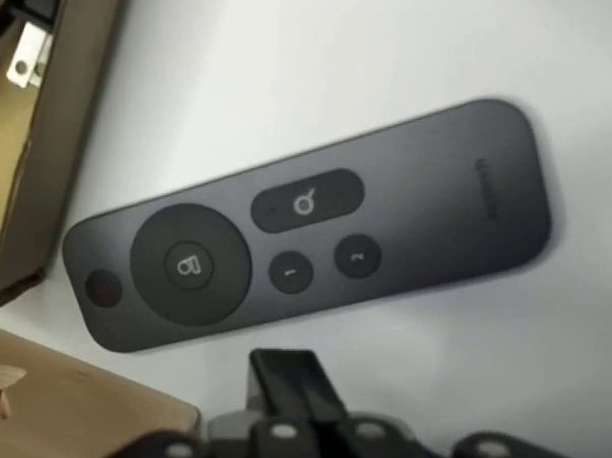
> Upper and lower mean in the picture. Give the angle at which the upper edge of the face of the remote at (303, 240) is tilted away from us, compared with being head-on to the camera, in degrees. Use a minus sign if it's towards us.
-10
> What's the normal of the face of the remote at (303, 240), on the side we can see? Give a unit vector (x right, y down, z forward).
x=-0.13, y=0.15, z=-0.98
